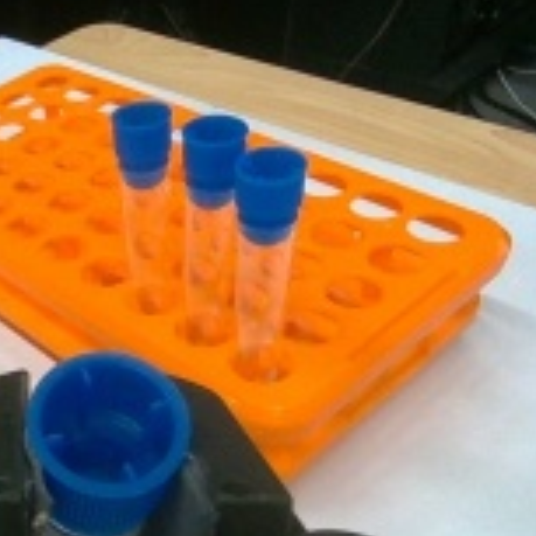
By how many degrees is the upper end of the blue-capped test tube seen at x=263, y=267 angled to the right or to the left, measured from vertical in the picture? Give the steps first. Ends: upper x=272, y=149; lower x=255, y=379
Result: 4 degrees right.
